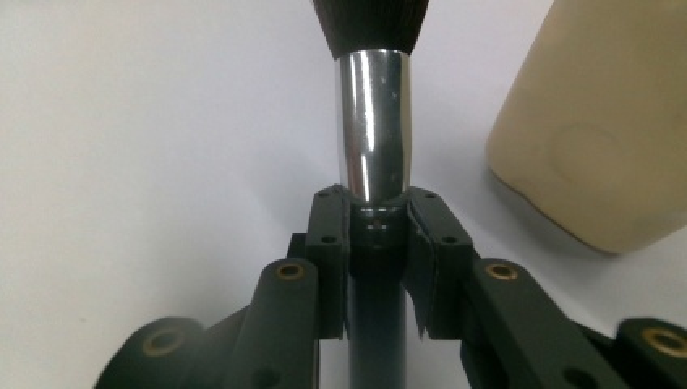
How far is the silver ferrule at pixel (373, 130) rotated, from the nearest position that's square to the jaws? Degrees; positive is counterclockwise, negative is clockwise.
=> 3
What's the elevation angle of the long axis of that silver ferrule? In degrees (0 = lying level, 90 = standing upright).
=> 43°
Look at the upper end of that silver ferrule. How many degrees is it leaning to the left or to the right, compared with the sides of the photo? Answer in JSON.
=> {"direction": "left", "degrees": 2}
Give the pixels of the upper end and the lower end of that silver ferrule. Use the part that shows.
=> (370, 50) and (375, 205)
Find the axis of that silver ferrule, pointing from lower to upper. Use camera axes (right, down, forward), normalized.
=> [-0.05, -0.98, -0.17]
